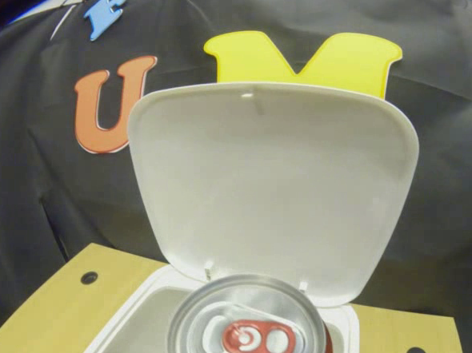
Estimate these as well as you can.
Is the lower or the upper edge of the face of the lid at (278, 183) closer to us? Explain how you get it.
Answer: Normal (right, down, forward): [-0.35, 0.35, -0.87]
Result: the upper edge
